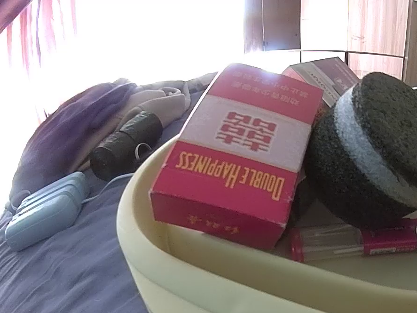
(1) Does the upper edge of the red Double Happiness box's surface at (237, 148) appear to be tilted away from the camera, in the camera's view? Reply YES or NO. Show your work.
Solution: Normal (right, down, forward): [0.04, -0.56, -0.83]
Result: YES
